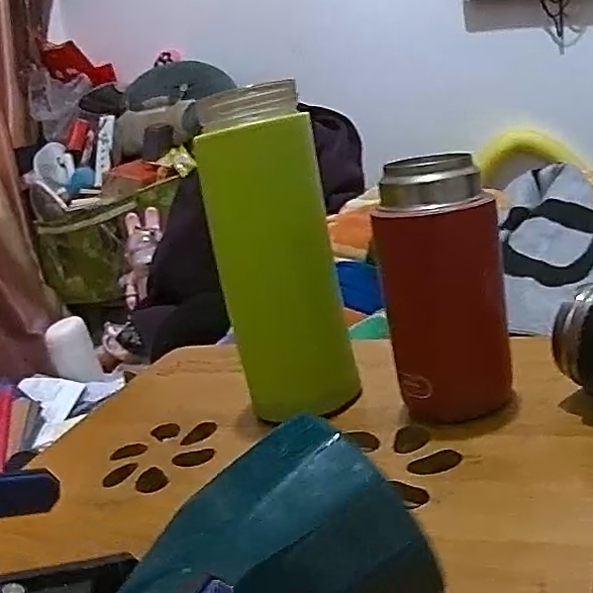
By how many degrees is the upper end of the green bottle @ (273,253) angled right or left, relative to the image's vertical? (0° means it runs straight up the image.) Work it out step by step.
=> Ends: upper (248,86); lower (309,419)
Result: 10° left
